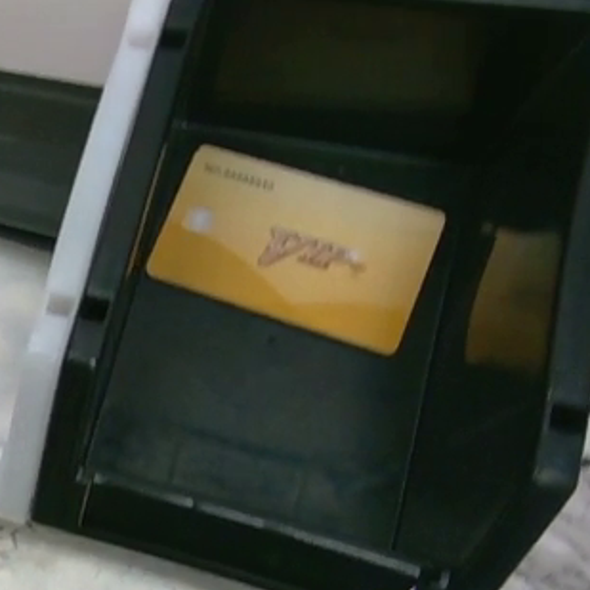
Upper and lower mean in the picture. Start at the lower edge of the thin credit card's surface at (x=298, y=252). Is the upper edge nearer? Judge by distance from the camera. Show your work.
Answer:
Normal (right, down, forward): [0.22, -0.35, -0.91]
Result: No.
